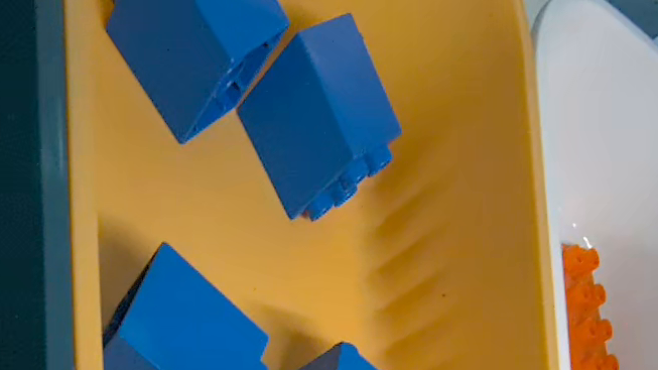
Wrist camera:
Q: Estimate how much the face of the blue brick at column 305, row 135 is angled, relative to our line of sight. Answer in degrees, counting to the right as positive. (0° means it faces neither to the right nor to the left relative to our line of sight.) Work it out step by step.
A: Normal (right, down, forward): [-0.48, 0.22, -0.85]
Result: -31
